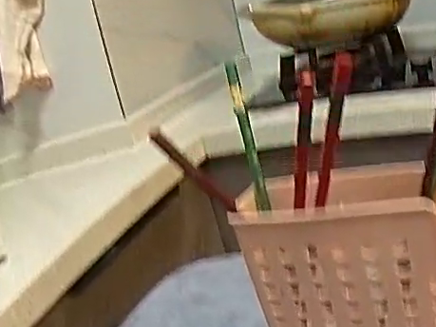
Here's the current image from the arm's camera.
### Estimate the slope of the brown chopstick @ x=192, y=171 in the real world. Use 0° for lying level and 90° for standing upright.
63 degrees

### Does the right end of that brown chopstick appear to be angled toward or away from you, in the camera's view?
away

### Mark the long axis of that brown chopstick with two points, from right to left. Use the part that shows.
x=234, y=211 and x=150, y=131

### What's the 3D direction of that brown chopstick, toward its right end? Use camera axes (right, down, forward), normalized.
[0.68, 0.67, 0.31]

